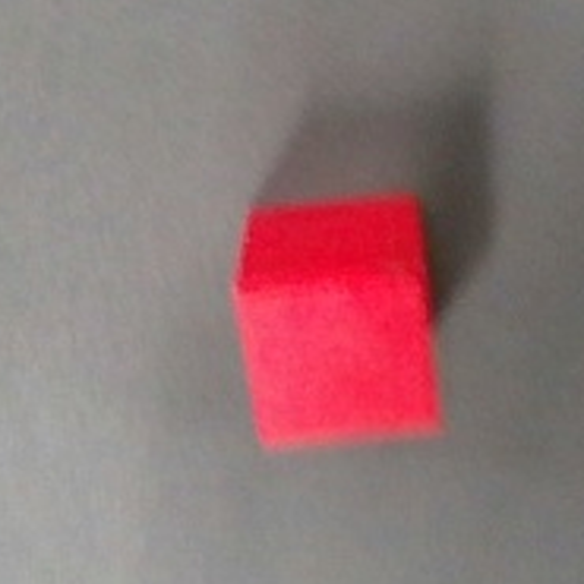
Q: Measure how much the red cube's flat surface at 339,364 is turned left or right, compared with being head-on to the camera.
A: left by 1°
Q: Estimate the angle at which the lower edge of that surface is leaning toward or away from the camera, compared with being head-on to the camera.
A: away from the camera by 30°
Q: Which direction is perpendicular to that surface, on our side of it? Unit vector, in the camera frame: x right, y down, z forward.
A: [-0.06, 0.45, -0.89]
